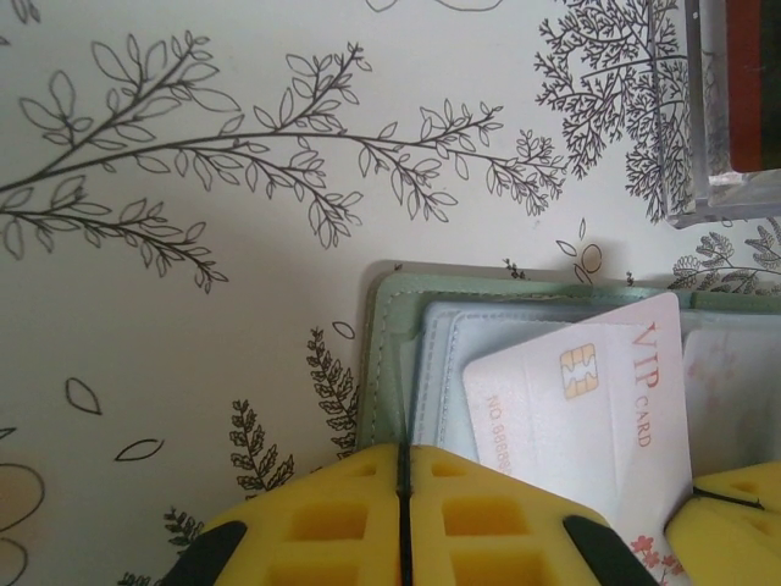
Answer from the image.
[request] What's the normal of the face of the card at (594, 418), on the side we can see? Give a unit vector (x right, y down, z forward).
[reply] x=0.29, y=0.17, z=-0.94
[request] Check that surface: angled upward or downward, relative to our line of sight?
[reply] downward
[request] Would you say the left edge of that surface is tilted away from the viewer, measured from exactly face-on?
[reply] no
